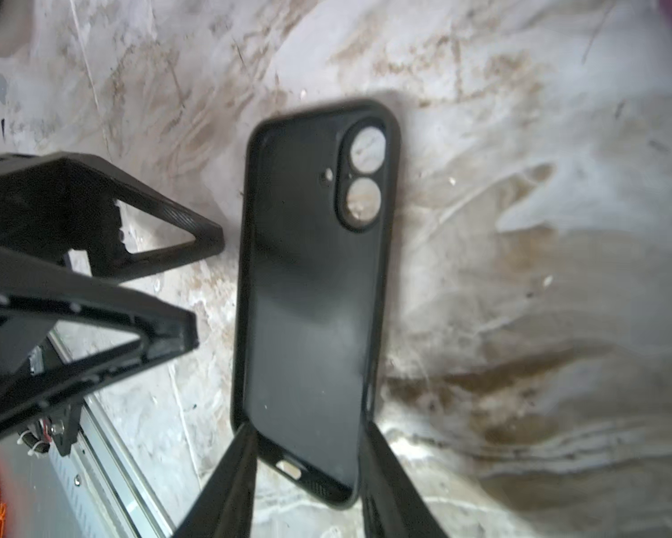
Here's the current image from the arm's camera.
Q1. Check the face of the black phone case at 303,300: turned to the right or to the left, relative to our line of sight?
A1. Left.

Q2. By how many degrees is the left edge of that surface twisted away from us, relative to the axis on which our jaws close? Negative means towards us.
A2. 35

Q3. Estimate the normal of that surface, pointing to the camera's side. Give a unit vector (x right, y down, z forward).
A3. (-0.48, 0.05, -0.87)

